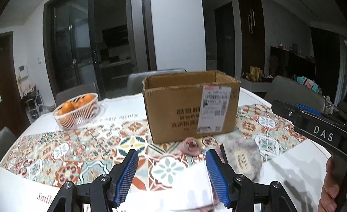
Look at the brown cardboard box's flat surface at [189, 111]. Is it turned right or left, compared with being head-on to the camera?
Right.
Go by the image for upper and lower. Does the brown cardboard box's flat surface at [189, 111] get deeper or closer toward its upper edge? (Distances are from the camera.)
Closer.
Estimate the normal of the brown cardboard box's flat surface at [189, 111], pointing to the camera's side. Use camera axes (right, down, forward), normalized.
(0.13, 0.43, -0.89)
